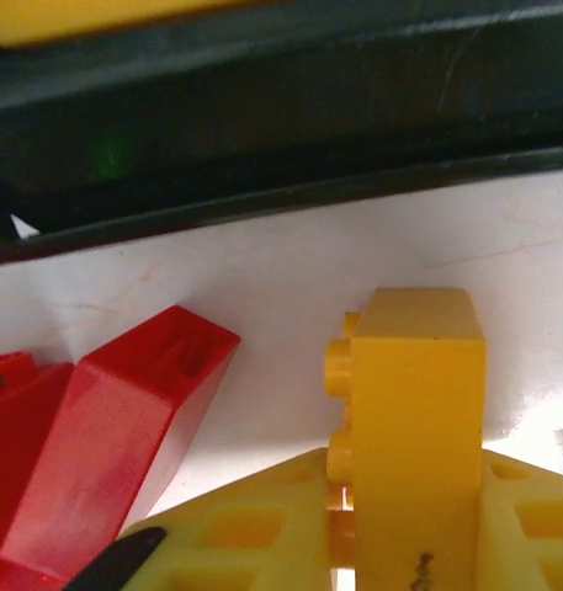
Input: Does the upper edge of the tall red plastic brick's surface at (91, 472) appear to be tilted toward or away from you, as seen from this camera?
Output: Toward
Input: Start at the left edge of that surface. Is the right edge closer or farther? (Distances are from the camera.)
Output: Closer
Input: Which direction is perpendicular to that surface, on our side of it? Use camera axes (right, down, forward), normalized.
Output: [-0.22, 0.21, -0.95]
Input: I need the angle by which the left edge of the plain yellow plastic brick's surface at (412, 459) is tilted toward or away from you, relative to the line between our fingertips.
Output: Away by 2 degrees
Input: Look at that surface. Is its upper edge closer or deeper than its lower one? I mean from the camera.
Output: Closer
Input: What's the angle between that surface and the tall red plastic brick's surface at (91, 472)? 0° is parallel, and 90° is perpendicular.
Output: 4 degrees
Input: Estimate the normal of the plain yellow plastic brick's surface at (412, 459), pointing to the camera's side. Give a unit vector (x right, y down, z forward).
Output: [-0.27, 0.16, -0.95]
